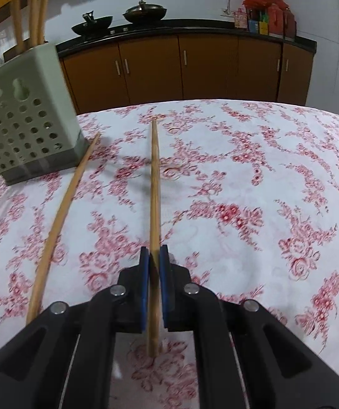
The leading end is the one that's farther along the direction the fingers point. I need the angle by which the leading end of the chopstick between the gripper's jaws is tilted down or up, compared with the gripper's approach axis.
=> 36 deg up
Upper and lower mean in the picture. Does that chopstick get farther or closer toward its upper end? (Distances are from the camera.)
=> farther
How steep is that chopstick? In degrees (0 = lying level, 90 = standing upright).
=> 1 deg
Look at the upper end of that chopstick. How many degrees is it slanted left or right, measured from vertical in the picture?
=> 1 deg right
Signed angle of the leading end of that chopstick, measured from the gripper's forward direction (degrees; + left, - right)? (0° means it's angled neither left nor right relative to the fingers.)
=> -1
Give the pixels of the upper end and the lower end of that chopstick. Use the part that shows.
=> (156, 119) and (153, 357)
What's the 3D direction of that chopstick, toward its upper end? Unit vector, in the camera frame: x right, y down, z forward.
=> [-0.04, -0.77, 0.63]
